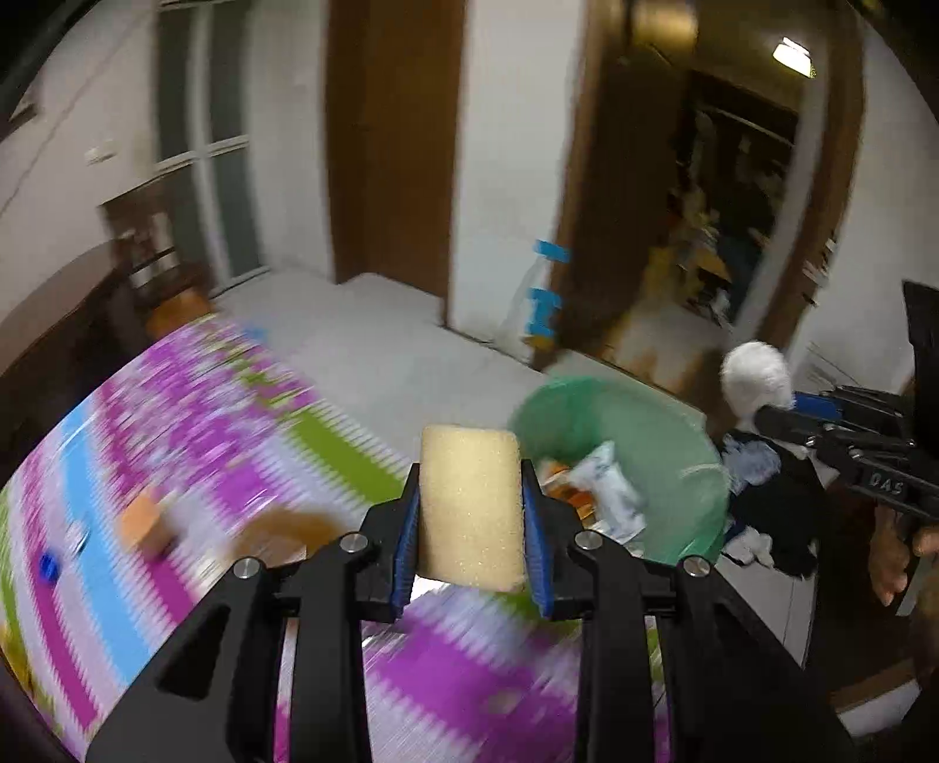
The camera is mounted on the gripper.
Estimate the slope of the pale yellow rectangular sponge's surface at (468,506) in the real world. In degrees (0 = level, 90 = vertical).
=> 20 deg
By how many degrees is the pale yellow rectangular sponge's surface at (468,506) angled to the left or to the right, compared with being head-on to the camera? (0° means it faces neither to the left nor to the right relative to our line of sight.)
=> left by 2 deg
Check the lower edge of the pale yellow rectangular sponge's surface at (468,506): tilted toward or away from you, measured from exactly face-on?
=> toward
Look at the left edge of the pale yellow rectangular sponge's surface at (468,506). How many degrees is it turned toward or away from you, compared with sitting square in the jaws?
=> away by 3 deg
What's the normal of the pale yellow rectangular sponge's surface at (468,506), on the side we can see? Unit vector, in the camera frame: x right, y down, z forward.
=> (-0.04, -0.50, -0.86)
